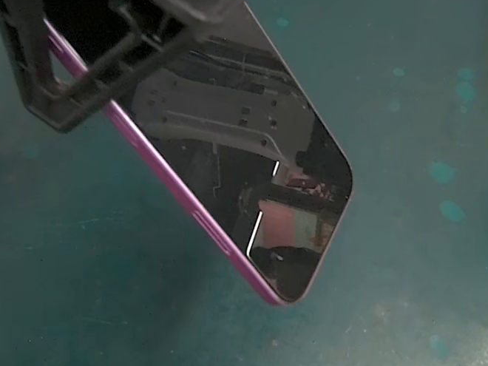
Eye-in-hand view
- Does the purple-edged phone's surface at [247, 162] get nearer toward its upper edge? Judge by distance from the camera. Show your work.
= Normal (right, down, forward): (0.65, -0.14, -0.74)
Result: No
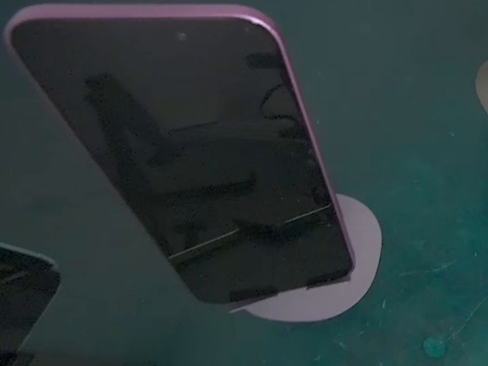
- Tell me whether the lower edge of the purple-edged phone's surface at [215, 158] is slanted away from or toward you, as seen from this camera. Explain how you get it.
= Normal (right, down, forward): (-0.09, 0.65, -0.76)
Result: Away
